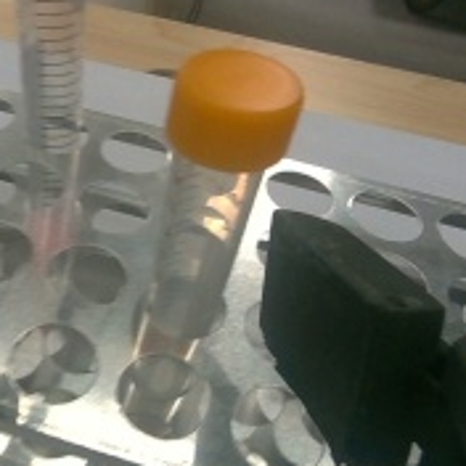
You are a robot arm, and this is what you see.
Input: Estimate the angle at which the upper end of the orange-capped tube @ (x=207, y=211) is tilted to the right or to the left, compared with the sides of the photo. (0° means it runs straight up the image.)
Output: 15° to the right
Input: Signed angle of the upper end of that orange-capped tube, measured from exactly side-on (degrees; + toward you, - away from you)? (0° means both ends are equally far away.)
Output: 43
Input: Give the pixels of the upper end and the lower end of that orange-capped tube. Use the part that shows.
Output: (x=249, y=51) and (x=168, y=361)
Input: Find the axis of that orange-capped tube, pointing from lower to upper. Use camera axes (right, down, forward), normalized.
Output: (0.22, -0.72, -0.66)
